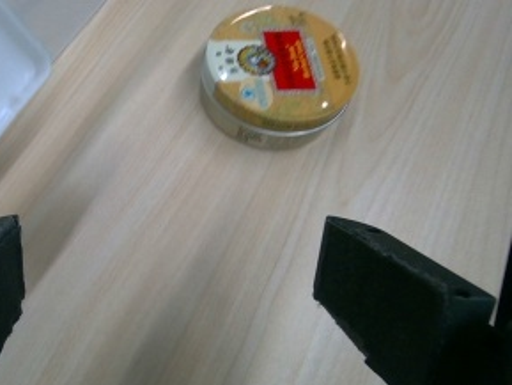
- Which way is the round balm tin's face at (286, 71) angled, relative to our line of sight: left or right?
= right
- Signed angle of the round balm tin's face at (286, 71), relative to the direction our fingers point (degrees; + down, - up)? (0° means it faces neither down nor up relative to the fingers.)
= -40
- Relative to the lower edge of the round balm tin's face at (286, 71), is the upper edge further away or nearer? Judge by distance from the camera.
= further away
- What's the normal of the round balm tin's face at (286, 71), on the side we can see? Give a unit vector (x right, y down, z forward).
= (0.27, -0.43, -0.86)
